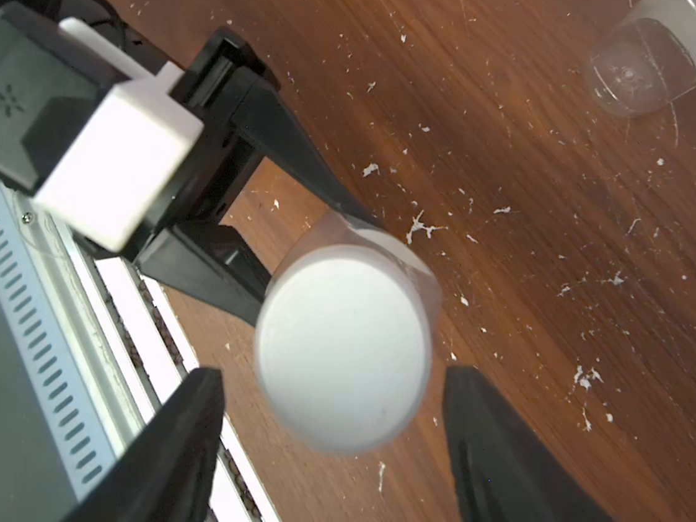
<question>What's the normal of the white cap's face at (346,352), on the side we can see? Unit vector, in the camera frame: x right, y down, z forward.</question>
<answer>[0.04, 0.21, -0.98]</answer>
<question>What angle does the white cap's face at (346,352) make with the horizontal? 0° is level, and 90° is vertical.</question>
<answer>15 degrees</answer>
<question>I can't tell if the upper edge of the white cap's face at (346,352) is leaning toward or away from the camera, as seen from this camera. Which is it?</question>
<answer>toward</answer>
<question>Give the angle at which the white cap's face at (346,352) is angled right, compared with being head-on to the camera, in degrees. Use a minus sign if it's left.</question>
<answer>2</answer>
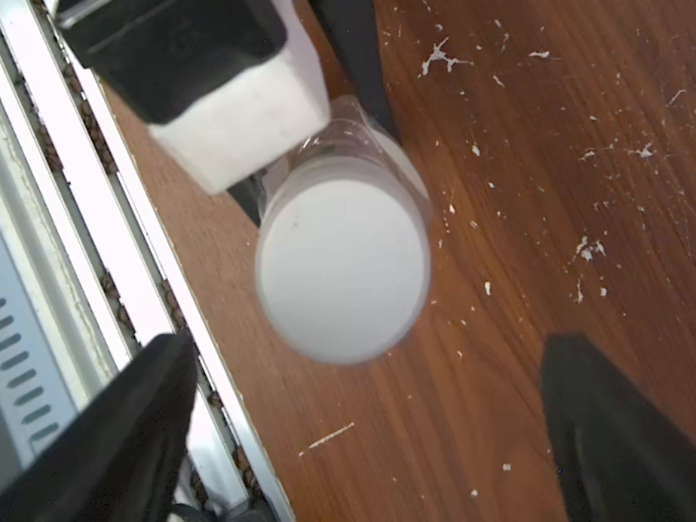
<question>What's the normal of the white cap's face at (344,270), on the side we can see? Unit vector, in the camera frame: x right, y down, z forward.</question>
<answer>[0.04, 0.39, -0.92]</answer>
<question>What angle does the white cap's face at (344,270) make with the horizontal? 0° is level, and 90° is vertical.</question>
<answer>9 degrees</answer>
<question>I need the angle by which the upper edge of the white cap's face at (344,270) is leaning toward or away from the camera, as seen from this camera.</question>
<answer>24 degrees toward</answer>
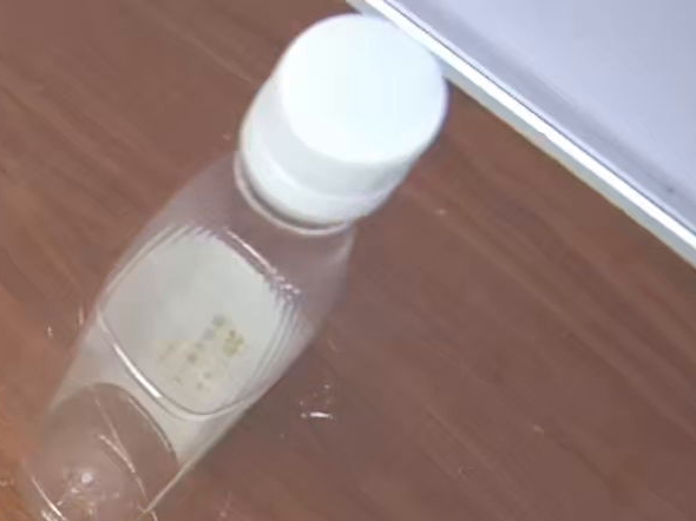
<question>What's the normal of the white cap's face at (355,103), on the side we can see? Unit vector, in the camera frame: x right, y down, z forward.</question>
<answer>[0.39, -0.46, -0.80]</answer>
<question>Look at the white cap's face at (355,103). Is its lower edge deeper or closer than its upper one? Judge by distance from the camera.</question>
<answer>closer</answer>
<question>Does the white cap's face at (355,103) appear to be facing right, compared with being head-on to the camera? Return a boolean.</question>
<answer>true</answer>
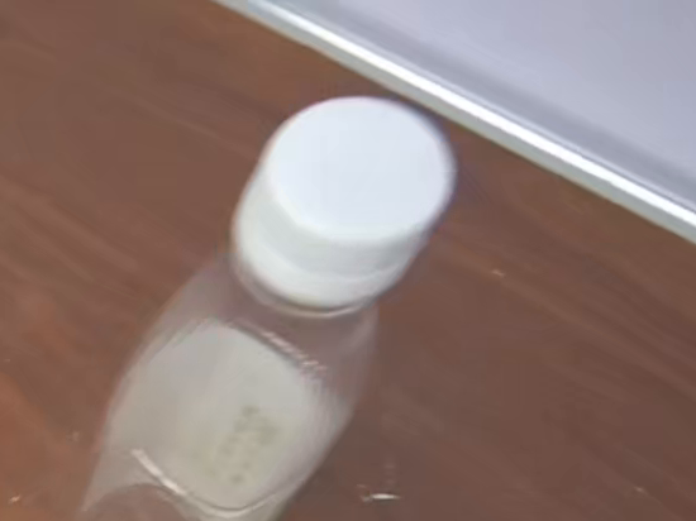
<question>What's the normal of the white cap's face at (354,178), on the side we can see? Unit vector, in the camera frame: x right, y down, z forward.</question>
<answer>[0.20, -0.53, -0.83]</answer>
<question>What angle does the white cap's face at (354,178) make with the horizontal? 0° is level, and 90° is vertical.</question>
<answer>18 degrees</answer>
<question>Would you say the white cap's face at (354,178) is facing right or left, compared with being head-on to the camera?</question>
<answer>right</answer>
